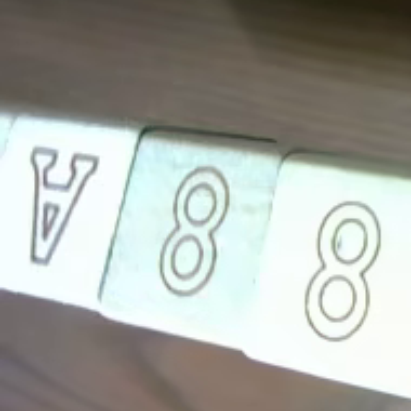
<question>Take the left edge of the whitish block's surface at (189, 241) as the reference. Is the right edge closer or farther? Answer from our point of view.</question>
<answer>closer</answer>
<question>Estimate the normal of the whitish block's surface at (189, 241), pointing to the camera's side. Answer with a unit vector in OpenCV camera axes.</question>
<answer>(-0.76, -0.09, -0.64)</answer>
